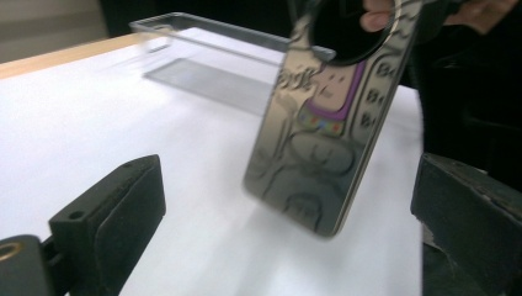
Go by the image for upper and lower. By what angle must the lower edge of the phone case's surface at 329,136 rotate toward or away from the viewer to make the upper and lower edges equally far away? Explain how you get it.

Normal (right, down, forward): [-0.52, -0.03, -0.85]
Result: Turn it 4° away from the viewer.

